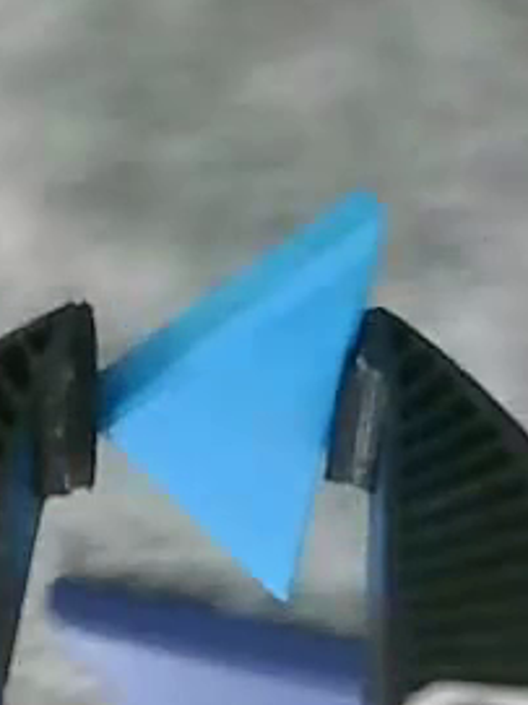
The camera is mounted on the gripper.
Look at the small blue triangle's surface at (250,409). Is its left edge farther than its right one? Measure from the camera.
No
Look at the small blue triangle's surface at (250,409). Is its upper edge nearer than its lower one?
Yes
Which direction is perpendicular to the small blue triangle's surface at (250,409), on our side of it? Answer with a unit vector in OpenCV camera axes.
[0.13, 0.60, -0.79]
